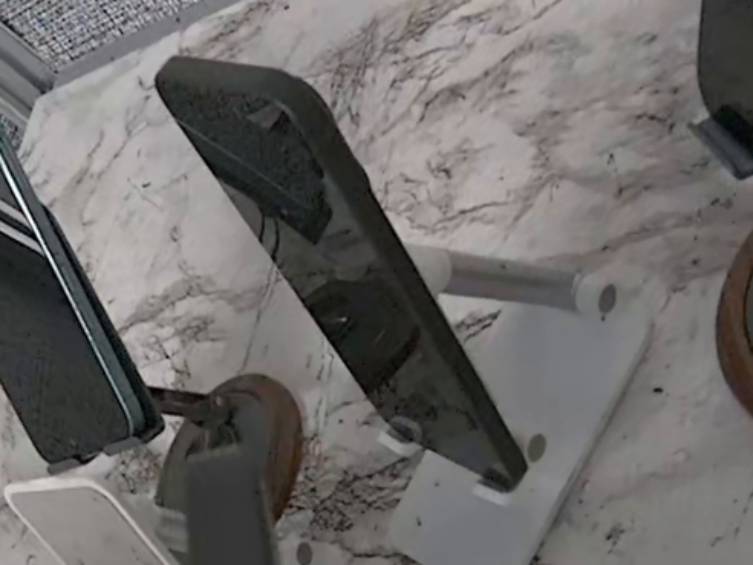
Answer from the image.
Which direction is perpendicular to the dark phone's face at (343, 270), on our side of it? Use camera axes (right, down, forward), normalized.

(-0.63, 0.70, -0.34)

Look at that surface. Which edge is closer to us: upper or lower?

Upper.

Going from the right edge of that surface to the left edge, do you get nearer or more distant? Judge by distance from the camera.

More distant.

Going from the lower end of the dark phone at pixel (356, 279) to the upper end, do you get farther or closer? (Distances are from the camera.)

Closer.

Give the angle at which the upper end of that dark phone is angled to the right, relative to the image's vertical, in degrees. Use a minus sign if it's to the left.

-34

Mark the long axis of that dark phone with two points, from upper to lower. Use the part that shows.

(193, 36) and (502, 496)

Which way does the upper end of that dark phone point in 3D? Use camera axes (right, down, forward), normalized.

(-0.52, -0.71, -0.48)

